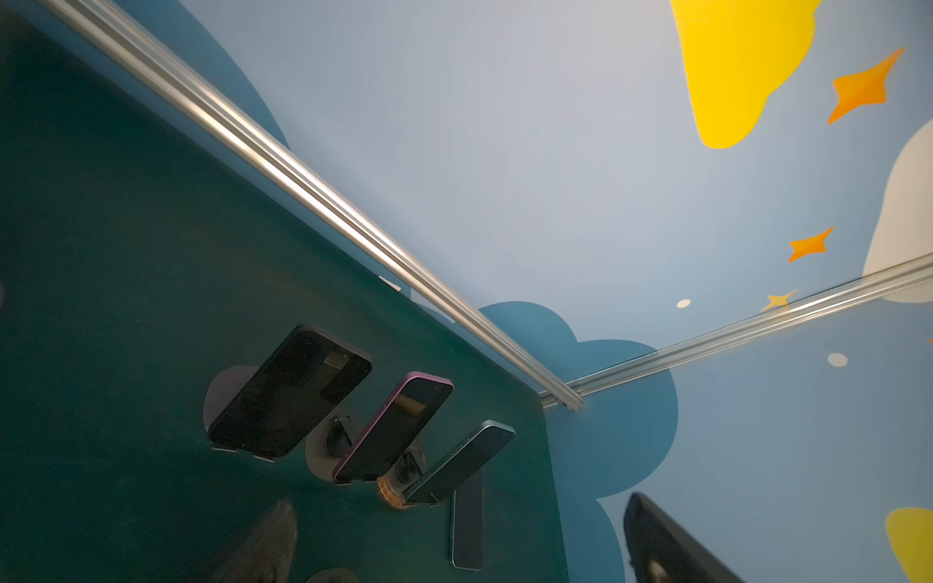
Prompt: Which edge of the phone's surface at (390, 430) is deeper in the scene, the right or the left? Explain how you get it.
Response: Normal (right, down, forward): (0.52, 0.54, -0.67)
Result: right

